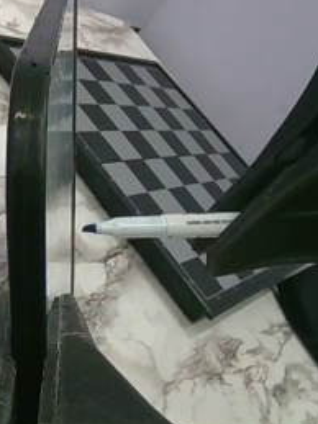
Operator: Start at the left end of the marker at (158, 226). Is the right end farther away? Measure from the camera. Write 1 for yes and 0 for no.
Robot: 1
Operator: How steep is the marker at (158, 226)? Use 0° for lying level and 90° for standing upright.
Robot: 25 deg.
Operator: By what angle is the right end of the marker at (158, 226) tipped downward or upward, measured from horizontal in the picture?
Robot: 1 deg up.
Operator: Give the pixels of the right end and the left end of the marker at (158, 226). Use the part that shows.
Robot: (237, 225) and (82, 228)
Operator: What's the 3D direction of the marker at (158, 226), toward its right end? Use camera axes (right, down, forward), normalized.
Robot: (0.91, -0.01, 0.41)
